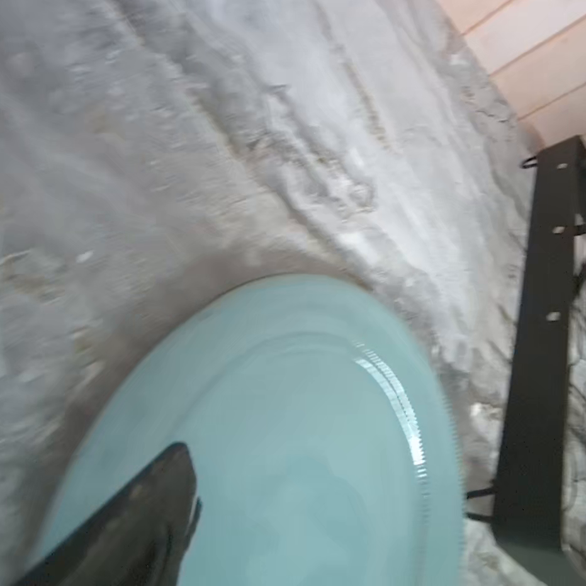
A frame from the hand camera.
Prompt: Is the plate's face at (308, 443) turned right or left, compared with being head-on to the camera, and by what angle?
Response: 36° right

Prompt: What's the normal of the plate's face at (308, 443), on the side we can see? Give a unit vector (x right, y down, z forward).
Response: x=0.55, y=-0.12, z=-0.83

